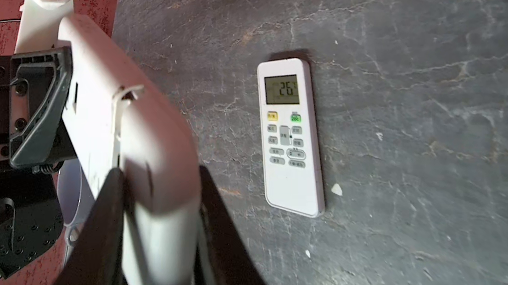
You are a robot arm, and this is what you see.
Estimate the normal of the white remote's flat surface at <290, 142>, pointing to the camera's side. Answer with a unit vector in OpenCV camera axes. x=-0.63, y=0.04, z=-0.78
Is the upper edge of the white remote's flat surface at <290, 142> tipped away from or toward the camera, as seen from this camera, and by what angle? Toward by 3 deg
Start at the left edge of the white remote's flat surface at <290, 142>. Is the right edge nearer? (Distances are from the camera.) Yep
